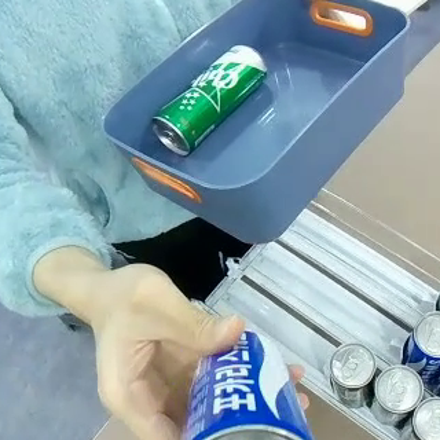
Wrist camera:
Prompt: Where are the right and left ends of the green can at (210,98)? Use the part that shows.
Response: (258,53) and (164,144)

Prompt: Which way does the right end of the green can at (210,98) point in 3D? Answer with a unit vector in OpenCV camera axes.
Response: (0.63, -0.74, 0.26)

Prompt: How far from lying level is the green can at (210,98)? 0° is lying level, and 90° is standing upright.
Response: 2 deg.

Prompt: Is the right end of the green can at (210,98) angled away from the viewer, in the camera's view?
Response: Yes.

